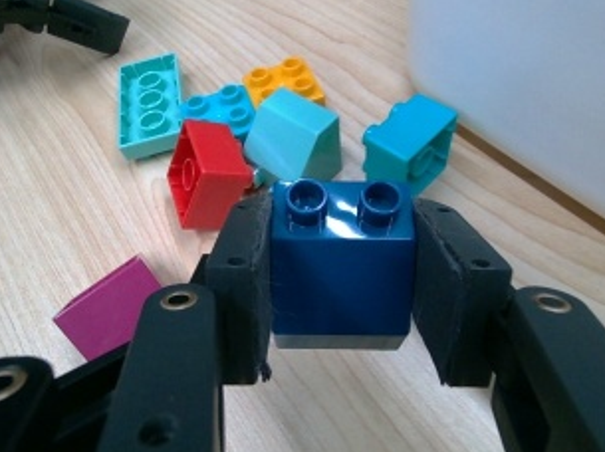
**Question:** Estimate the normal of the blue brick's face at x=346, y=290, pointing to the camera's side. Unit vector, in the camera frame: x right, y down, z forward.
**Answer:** x=-0.05, y=0.29, z=-0.96

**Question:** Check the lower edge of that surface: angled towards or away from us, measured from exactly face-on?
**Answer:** away

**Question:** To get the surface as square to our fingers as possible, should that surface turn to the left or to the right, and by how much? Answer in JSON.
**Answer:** {"turn": "right", "degrees": 3}

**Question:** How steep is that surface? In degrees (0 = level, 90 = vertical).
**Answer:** 50°

